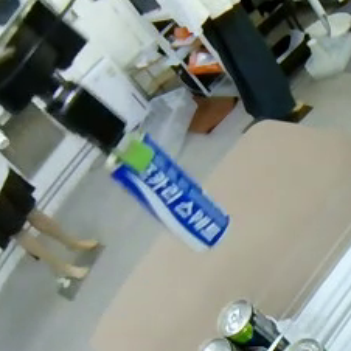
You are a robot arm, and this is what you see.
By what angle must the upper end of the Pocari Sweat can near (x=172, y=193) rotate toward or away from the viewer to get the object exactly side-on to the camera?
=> Turn it 32° away from the viewer
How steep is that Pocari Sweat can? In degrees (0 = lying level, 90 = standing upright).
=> 84°
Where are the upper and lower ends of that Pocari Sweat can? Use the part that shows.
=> (x=128, y=145) and (x=218, y=240)
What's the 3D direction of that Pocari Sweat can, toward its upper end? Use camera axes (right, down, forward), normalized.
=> x=-0.59, y=-0.63, z=-0.51
